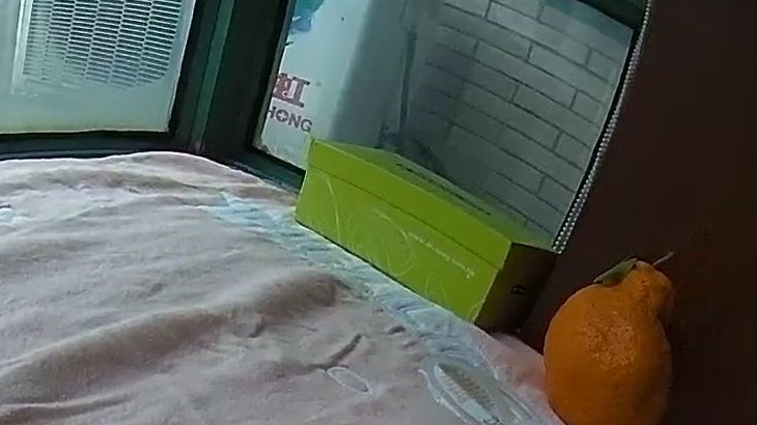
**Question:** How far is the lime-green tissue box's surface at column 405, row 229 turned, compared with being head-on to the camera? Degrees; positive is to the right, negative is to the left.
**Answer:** -30

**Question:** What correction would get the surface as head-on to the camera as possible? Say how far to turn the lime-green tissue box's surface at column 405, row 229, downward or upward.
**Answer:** Turn it down by 3 degrees.

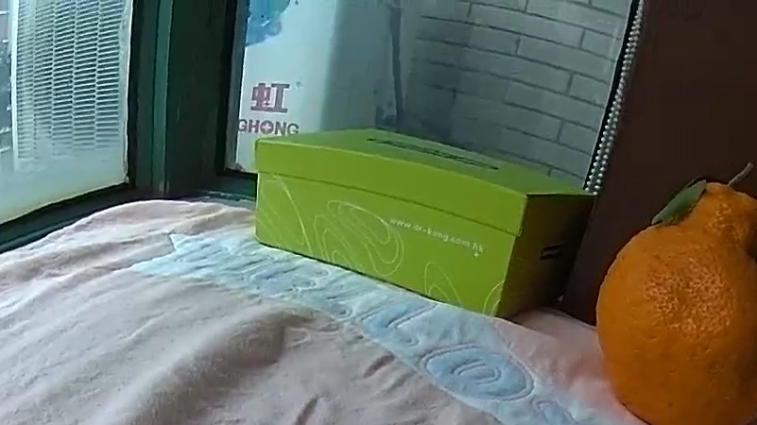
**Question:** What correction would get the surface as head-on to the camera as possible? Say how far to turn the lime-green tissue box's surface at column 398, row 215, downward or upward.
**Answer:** Turn it up by 6 degrees.

